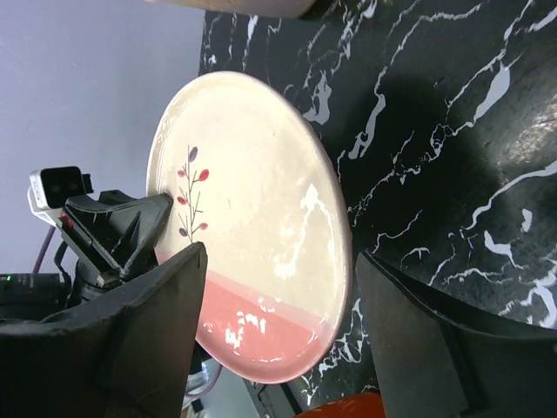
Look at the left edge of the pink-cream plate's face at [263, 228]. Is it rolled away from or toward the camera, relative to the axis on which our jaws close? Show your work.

Normal (right, down, forward): x=-0.71, y=0.16, z=-0.69
Line between the fingertips: x=1.00, y=-0.01, z=-0.01
Result: away

